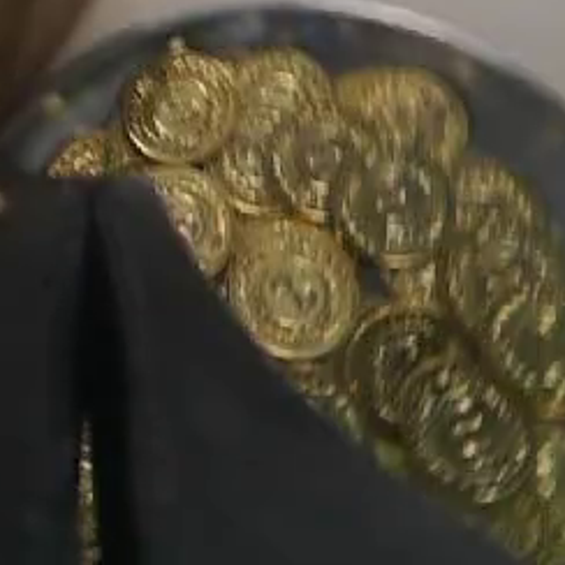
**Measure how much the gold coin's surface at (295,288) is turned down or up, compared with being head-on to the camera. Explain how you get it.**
Normal (right, down, forward): (0.05, -0.18, -0.98)
Result: 10 degrees up

